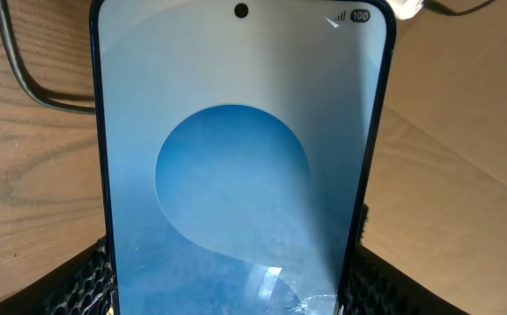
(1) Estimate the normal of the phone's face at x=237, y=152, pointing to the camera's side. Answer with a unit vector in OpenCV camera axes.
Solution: [0.07, 0.28, -0.96]
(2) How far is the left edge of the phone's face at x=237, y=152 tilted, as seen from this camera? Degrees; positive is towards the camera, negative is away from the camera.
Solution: 1
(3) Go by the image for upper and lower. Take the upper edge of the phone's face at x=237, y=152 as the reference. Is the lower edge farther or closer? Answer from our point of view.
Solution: farther
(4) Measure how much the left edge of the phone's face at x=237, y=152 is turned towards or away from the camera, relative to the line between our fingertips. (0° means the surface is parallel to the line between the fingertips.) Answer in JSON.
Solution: {"direction": "away", "degrees": 1}
